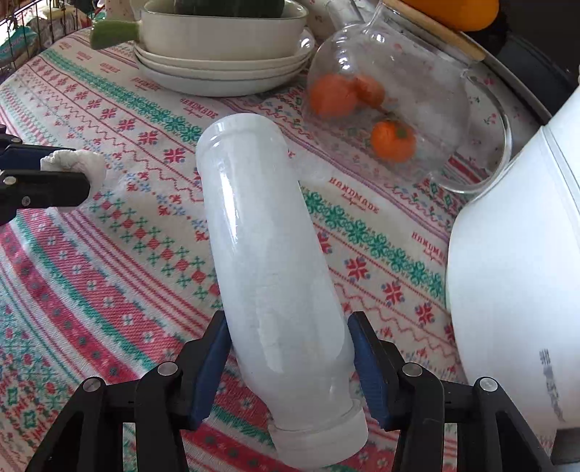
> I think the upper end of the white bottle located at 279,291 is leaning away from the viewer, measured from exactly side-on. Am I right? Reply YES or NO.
YES
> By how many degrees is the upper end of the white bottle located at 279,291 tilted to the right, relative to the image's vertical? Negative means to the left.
-17
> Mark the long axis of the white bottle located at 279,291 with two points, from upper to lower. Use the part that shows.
229,116 and 336,462
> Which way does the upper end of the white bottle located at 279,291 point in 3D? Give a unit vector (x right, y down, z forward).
(-0.30, -0.89, 0.34)
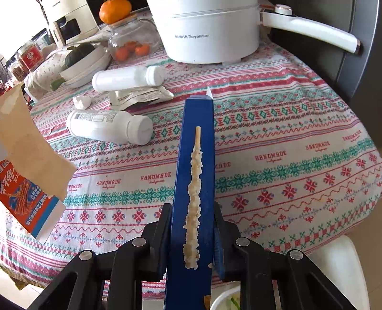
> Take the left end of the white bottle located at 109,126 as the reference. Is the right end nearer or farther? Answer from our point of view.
nearer
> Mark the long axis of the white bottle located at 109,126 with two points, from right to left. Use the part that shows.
152,132 and 66,121
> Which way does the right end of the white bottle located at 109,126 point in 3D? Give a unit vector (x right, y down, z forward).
(0.96, 0.19, -0.23)
